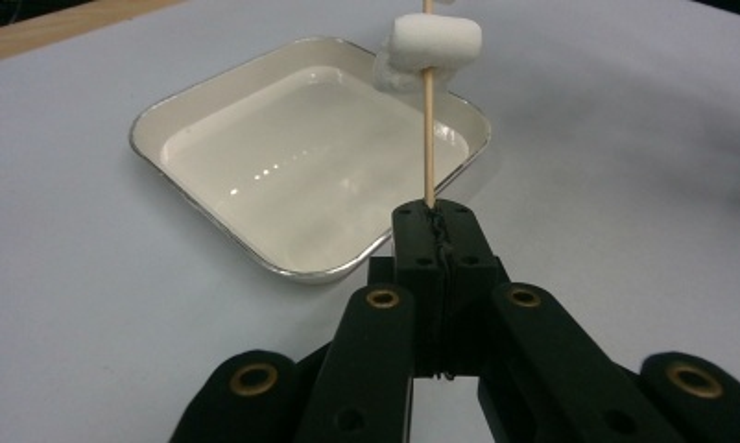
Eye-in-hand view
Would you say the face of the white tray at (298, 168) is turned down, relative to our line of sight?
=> No.
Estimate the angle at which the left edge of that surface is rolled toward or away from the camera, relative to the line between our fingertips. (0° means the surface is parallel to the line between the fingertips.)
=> Toward by 4°.
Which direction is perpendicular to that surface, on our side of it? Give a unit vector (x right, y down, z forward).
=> [0.03, -0.61, -0.79]
